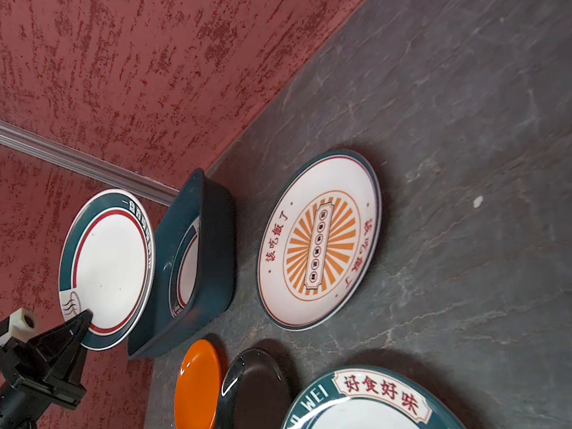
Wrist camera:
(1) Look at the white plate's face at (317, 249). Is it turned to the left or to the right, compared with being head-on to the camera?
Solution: Left.
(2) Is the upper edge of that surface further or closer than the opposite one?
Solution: Further.
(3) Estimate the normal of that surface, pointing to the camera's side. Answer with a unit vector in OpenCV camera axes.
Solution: x=-0.78, y=-0.32, z=-0.53
